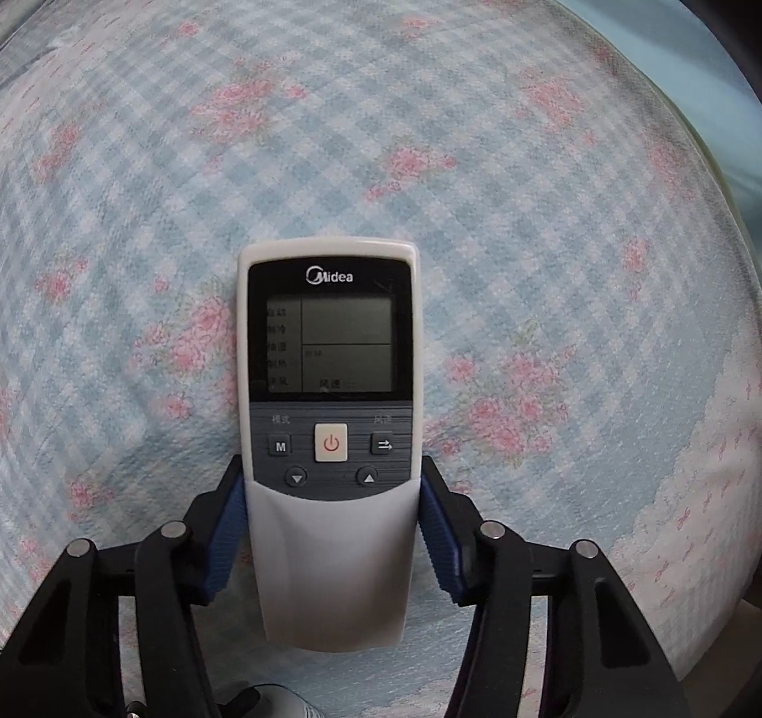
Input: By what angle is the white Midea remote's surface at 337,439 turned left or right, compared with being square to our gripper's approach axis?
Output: 3° left
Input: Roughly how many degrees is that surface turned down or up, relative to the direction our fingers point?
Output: 11° up
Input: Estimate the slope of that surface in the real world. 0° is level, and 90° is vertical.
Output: 1°
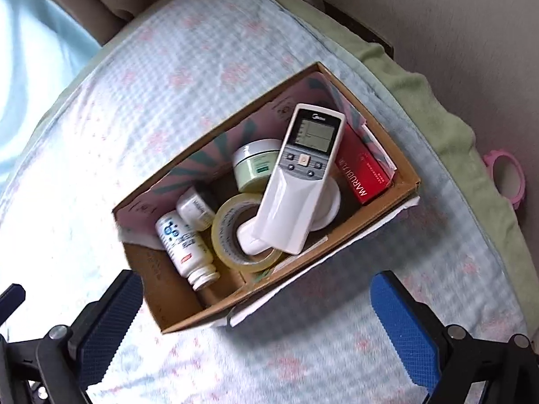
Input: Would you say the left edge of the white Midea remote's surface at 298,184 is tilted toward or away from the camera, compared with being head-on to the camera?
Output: Away
